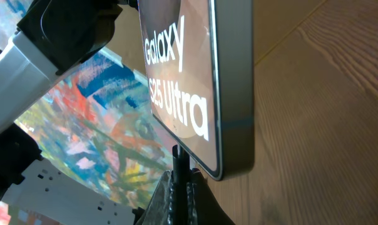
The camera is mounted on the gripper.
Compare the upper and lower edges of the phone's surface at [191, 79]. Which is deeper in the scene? the lower edge
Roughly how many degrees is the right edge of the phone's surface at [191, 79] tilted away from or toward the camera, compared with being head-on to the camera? toward the camera by 67 deg
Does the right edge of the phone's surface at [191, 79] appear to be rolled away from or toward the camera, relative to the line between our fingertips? toward the camera
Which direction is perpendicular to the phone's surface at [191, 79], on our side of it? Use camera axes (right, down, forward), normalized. [-0.92, 0.15, -0.36]
